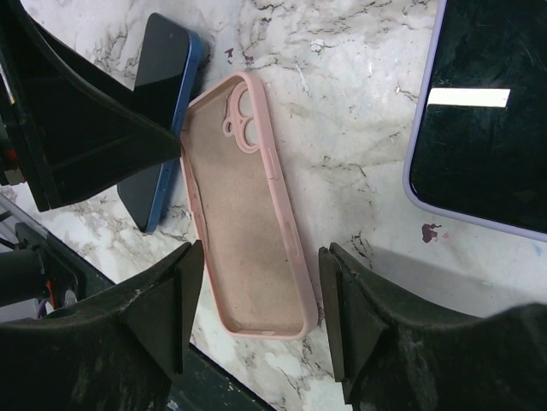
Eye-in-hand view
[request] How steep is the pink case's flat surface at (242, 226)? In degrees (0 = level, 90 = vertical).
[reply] 2°
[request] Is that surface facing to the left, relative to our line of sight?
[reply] Yes
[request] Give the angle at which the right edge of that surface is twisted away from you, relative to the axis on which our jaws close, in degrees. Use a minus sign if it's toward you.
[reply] -37
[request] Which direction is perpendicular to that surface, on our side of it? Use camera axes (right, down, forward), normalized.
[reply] x=-0.61, y=0.13, z=-0.78
